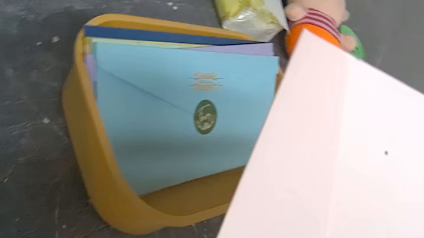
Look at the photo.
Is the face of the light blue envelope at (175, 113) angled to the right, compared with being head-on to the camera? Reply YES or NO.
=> YES
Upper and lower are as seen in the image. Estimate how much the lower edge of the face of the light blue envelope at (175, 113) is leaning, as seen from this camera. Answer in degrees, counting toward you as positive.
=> -7
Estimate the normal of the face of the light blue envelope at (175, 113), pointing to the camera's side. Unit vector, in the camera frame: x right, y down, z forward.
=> x=0.70, y=0.11, z=-0.70
